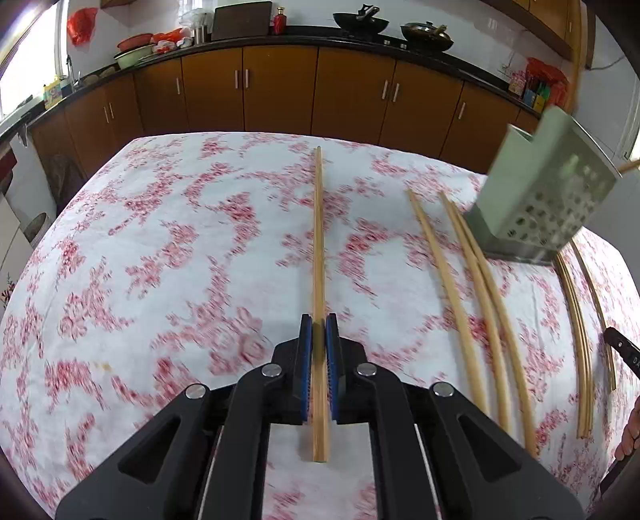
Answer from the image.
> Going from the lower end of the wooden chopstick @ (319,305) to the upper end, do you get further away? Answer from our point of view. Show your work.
Ends: upper (318,146); lower (319,461)
Axis, lower to upper (right, down, forward): x=-0.01, y=-0.79, z=0.62
Result: yes
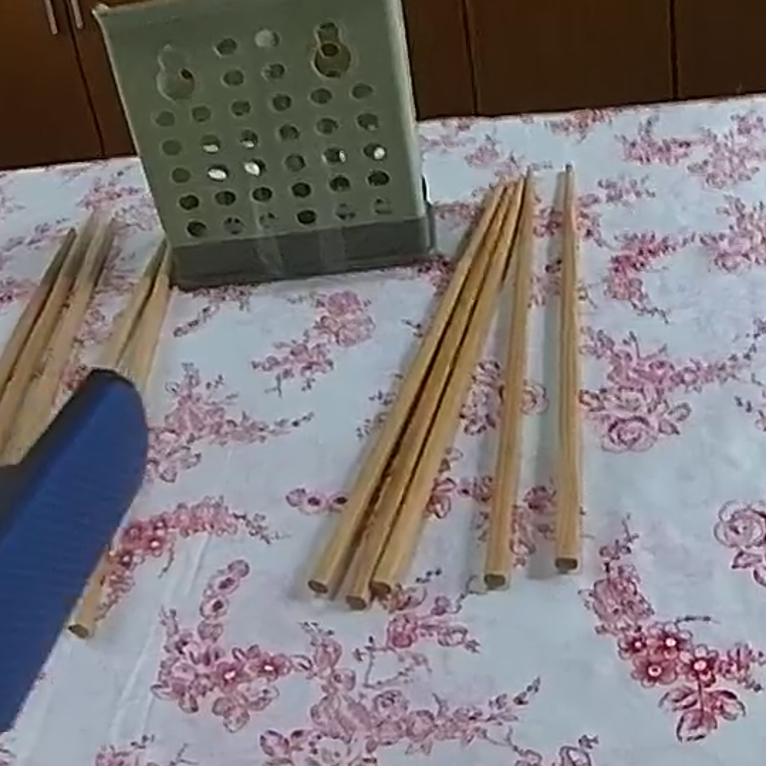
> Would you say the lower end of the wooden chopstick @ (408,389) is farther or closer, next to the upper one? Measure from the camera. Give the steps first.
Ends: lower (317,593); upper (498,183)
Axis, upper to lower (right, down, forward): x=-0.31, y=0.65, z=-0.69
Result: closer
